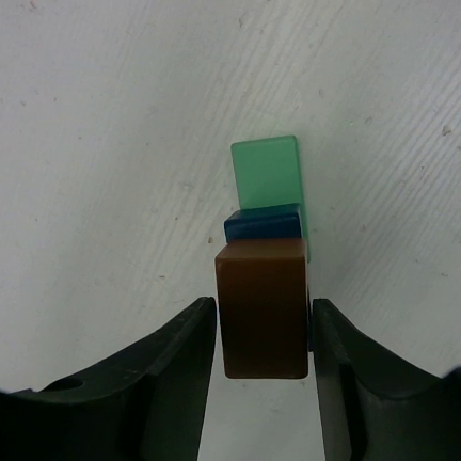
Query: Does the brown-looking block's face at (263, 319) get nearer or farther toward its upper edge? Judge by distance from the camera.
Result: nearer
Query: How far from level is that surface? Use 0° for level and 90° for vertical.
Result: 2 deg
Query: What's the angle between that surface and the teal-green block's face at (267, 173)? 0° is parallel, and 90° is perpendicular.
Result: 3 deg
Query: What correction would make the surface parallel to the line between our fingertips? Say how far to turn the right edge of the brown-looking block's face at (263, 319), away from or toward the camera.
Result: turn it 6 deg away from the camera
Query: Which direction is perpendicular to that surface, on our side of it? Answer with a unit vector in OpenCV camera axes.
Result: [-0.20, 0.16, -0.97]
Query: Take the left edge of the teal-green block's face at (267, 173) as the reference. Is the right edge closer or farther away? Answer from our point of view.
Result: closer
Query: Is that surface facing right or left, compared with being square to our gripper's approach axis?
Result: left
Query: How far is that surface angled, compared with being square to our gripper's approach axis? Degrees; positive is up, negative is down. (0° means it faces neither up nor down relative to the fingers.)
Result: 38
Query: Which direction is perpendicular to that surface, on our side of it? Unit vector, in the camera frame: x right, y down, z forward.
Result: [-0.23, 0.11, -0.97]
